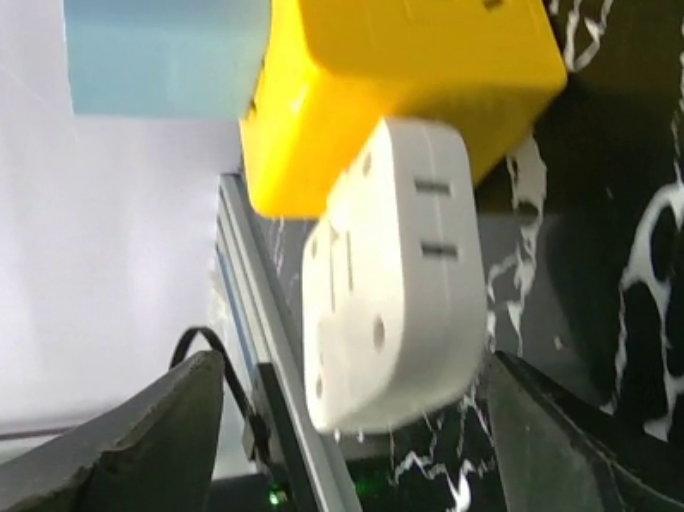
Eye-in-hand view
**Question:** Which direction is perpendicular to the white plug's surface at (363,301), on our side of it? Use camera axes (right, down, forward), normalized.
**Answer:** [-0.94, -0.08, -0.32]

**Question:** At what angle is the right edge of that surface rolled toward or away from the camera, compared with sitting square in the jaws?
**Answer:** 69 deg toward

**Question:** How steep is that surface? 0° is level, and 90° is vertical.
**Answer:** 6 deg

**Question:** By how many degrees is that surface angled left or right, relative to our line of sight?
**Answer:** 69 deg left

